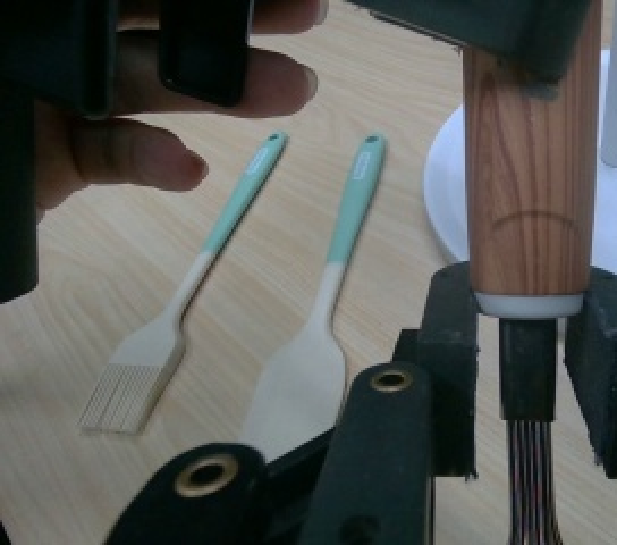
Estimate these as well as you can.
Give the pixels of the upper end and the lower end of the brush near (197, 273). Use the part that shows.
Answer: (280, 134) and (102, 434)
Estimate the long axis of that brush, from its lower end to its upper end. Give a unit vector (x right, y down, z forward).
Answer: [0.33, -0.80, 0.50]
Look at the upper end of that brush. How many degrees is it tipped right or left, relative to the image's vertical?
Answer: Right by 31 degrees.
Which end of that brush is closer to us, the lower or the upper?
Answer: The lower end.
